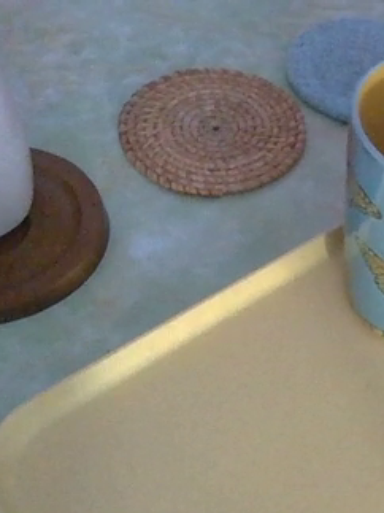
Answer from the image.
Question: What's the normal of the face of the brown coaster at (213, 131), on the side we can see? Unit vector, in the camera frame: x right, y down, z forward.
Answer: [-0.15, -0.63, -0.77]

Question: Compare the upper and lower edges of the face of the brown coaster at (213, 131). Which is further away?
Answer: Upper.

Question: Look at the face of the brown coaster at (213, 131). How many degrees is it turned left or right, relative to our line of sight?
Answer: 8° left.

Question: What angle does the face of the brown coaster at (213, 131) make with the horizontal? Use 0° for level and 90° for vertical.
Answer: 1°.

